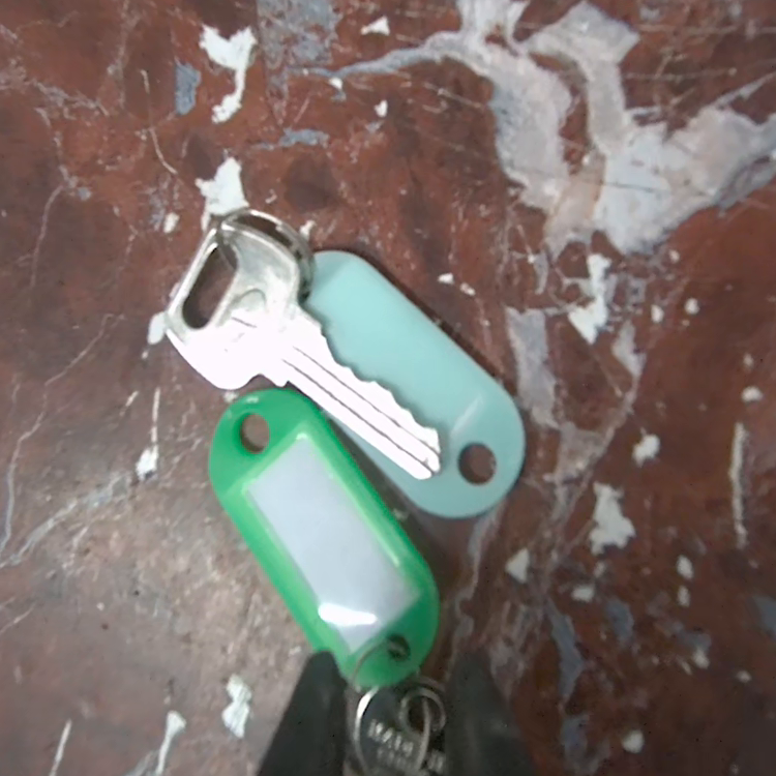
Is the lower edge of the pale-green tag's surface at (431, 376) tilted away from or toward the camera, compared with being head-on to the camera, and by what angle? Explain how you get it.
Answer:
Normal (right, down, forward): x=-0.19, y=0.05, z=-0.98
Result: away by 2 deg
